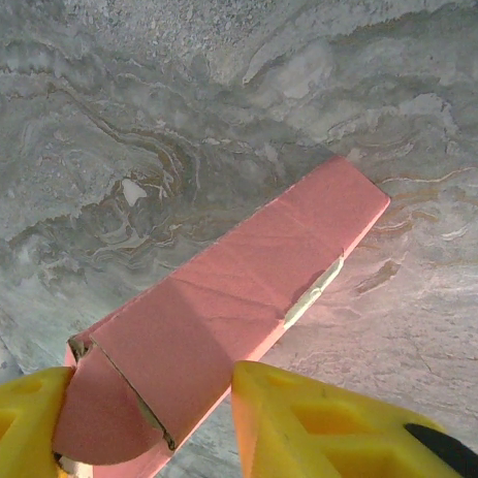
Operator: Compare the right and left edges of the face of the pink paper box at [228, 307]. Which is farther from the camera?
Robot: The right edge
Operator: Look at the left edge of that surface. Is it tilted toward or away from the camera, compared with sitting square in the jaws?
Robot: Toward the camera
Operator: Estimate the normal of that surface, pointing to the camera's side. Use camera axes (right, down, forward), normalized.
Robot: (0.40, -0.58, -0.71)
